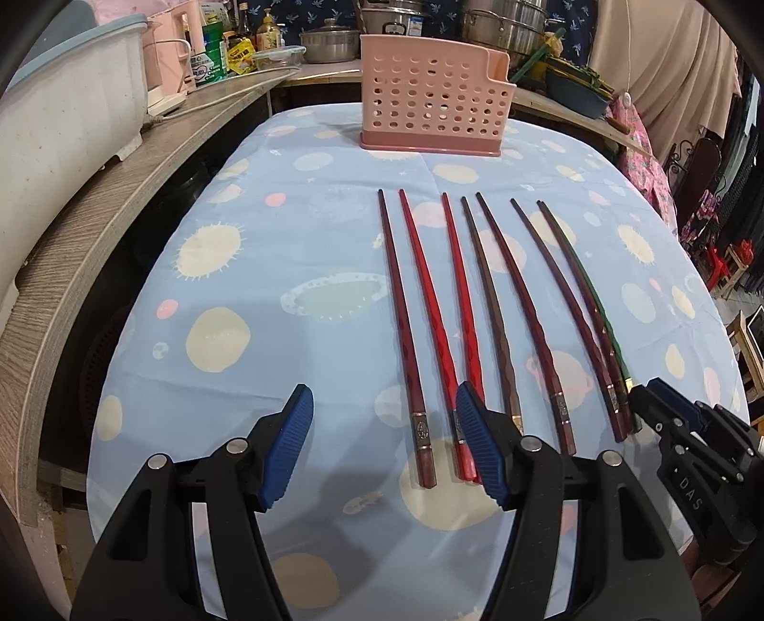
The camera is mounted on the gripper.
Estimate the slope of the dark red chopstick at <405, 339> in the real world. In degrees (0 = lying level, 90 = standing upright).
0 degrees
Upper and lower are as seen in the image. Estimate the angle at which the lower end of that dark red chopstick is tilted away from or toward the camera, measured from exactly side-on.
37 degrees toward
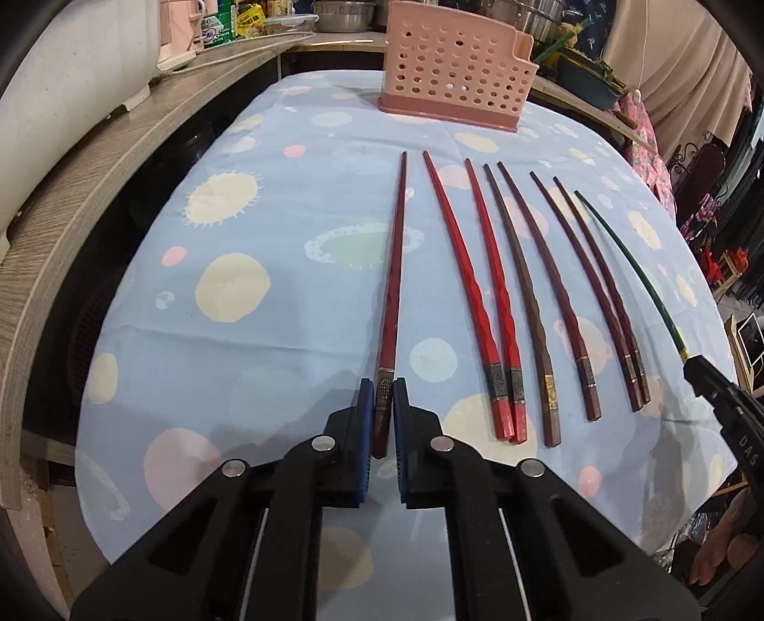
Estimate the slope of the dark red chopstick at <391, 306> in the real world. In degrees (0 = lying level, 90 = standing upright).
1 degree
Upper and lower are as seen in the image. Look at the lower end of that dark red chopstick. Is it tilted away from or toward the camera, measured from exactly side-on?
toward
